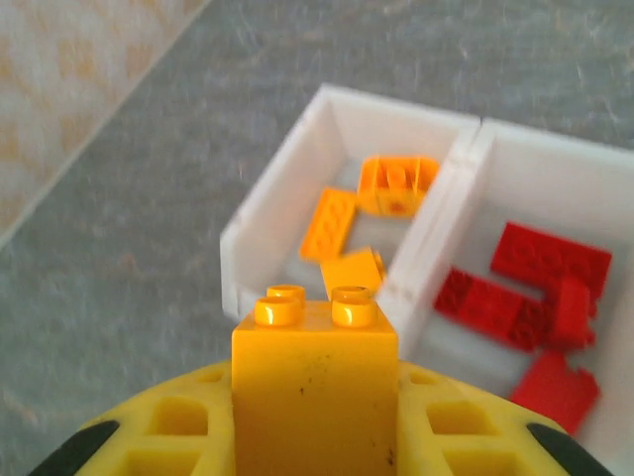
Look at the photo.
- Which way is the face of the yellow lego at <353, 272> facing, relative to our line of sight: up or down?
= Up.
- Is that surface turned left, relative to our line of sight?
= Yes.
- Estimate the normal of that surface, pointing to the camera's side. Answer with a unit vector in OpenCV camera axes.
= (-0.28, -0.44, -0.85)
